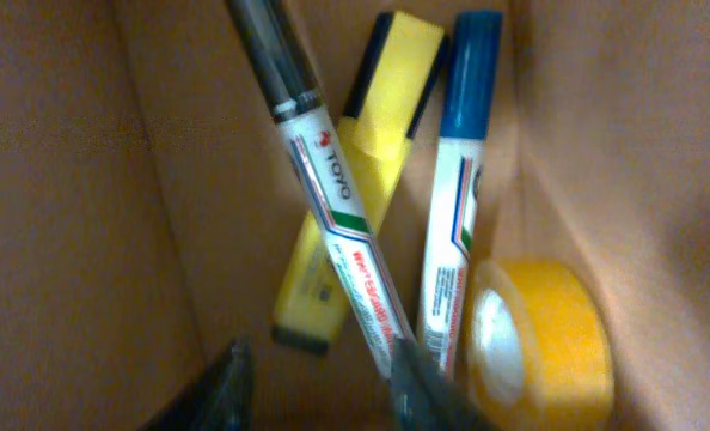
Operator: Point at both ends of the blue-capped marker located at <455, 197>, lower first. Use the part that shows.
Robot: <430, 370> and <480, 11>
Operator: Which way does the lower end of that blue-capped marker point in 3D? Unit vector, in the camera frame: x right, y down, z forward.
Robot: (-0.08, 0.97, 0.21)
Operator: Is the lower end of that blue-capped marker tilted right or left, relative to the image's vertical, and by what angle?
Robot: 8° left
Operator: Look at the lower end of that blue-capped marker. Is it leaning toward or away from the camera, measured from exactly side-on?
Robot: away
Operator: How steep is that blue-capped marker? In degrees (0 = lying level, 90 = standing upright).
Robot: 0°
